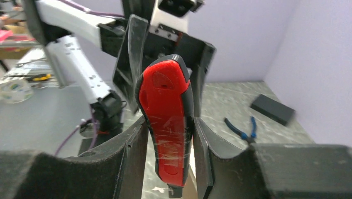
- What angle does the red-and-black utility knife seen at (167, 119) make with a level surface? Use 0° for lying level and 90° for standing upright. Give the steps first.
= Ends: upper (159, 55); lower (176, 187)
Axis, lower to upper (right, down, forward): (-0.08, -0.85, -0.52)
Up: (0.06, -0.75, -0.65)
Result: 78 degrees
